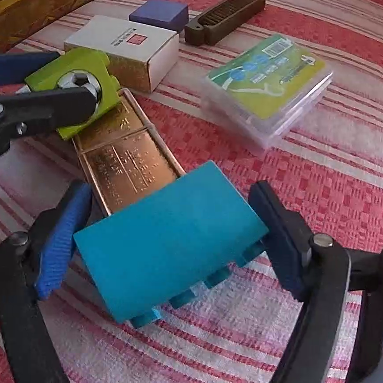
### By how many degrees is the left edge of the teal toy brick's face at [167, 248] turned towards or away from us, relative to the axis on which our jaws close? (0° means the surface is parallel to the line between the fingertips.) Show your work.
Normal (right, down, forward): [0.00, -0.38, -0.92]
Line between the fingertips: [1.00, -0.01, 0.09]
Result: Away from us by 4°.

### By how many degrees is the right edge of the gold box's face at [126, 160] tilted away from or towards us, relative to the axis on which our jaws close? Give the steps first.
Normal (right, down, forward): [-0.01, -0.38, -0.93]
Line between the fingertips: [1.00, -0.01, 0.09]
Result: Towards us by 5°.

